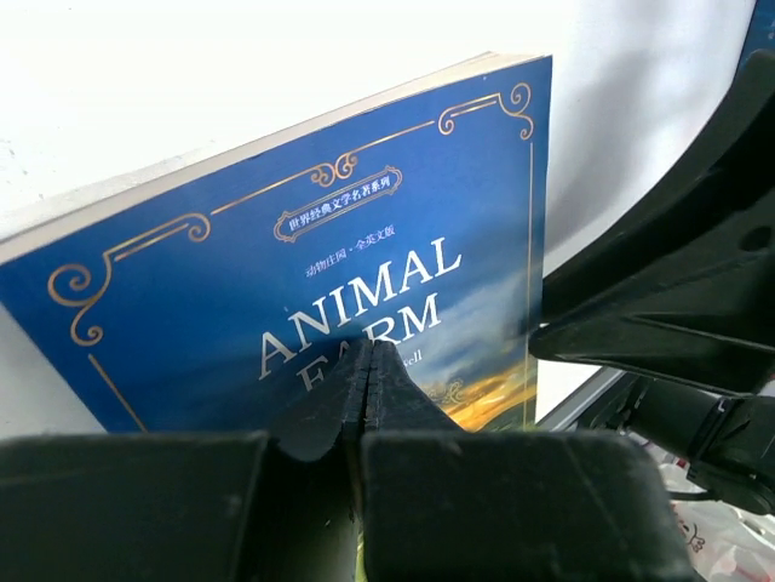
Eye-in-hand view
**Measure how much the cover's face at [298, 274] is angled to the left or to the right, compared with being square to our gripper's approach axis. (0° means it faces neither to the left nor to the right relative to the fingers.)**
35° right

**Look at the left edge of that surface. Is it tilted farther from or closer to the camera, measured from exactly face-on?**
Closer

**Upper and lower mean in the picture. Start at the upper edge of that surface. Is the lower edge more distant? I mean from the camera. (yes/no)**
Yes

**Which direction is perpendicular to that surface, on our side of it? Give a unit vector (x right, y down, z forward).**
[0.55, 0.45, -0.71]

